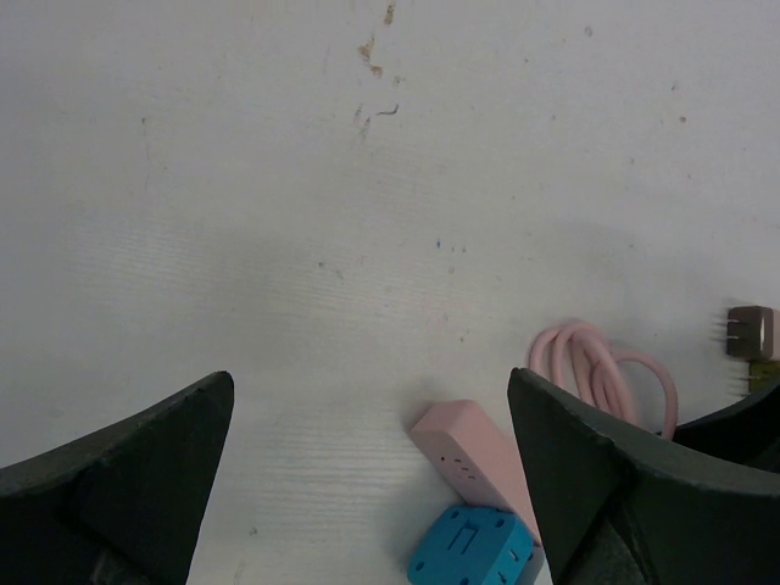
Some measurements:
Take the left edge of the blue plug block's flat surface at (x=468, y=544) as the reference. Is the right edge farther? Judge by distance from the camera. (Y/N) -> N
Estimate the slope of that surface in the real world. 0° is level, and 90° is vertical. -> 90 degrees
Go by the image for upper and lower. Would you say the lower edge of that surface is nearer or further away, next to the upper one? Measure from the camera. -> Nearer
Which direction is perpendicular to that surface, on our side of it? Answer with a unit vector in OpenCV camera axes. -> x=-0.59, y=-0.80, z=-0.12
